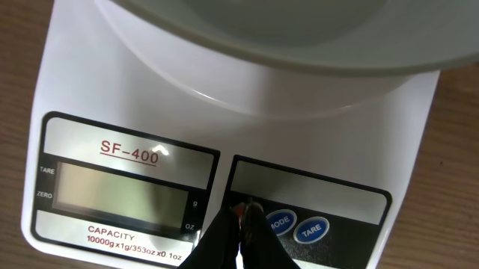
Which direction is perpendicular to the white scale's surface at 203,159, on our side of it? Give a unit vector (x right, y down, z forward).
(0.02, 0.15, -0.99)
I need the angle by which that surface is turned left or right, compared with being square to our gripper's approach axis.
Right by 2°.
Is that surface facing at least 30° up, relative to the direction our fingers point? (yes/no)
No.
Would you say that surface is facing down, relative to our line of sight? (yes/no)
Yes.
